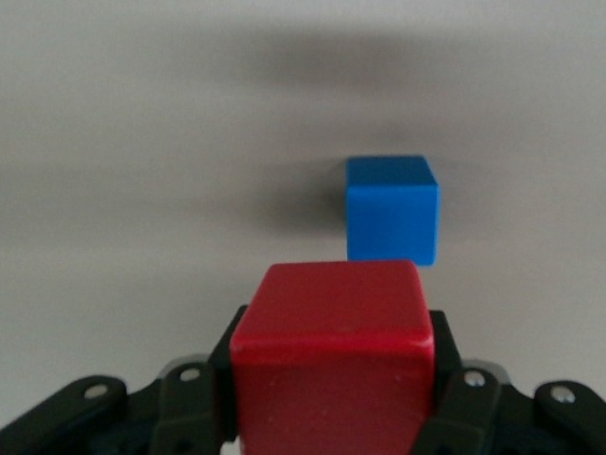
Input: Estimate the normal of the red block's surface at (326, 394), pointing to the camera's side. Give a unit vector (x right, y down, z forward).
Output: (-0.10, 0.33, -0.94)
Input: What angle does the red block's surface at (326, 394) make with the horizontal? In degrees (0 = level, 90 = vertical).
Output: 7°.
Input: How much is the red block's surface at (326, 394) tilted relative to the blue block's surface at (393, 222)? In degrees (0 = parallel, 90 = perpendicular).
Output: 6°.
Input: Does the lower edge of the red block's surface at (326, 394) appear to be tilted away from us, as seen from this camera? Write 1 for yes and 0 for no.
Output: 1
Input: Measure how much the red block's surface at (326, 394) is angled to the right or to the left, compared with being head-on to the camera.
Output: 3° left.
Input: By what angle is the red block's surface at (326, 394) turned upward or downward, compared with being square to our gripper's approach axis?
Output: 5° down.
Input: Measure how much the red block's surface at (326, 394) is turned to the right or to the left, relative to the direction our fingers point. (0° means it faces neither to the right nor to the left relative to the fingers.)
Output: 2° right.
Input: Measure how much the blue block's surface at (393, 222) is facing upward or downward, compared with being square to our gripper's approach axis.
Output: 11° down.
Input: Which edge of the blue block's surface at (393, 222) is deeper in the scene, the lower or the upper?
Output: Lower.
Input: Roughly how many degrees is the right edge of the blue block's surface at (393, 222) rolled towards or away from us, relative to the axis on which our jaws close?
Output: 2° away.
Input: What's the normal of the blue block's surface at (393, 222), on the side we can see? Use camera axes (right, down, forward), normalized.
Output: (-0.09, 0.44, -0.90)
